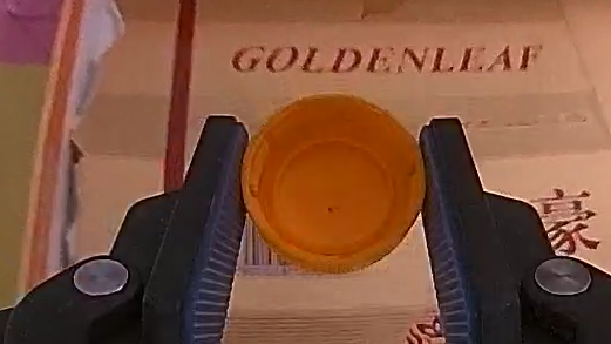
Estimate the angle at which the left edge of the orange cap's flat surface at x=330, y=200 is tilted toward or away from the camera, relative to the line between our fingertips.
toward by 6°

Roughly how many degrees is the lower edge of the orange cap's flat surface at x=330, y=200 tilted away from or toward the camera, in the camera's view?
toward by 6°

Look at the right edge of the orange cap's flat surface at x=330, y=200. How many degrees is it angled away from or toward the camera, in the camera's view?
away by 6°

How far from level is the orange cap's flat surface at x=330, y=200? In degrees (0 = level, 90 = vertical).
17°

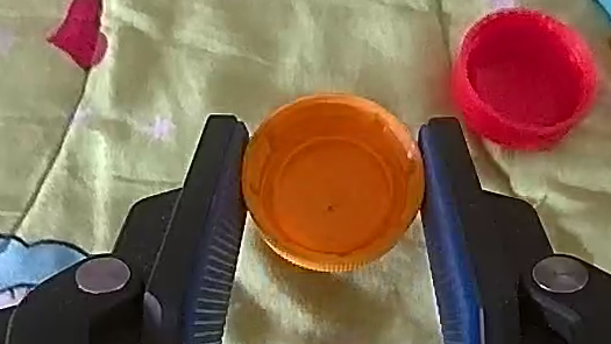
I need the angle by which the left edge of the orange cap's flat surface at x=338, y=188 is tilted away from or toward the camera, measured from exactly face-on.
toward by 6°

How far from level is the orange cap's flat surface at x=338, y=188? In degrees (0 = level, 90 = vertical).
24°

